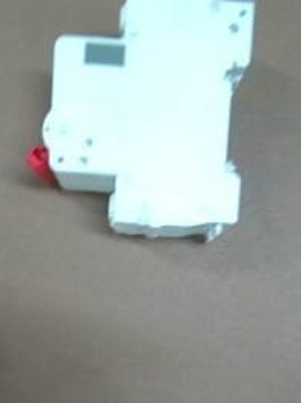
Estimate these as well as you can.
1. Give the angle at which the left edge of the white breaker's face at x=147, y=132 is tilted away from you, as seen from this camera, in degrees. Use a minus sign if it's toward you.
-2
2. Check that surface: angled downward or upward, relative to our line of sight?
Up.
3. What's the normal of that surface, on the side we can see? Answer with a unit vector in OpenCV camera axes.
x=0.04, y=-0.16, z=-0.99
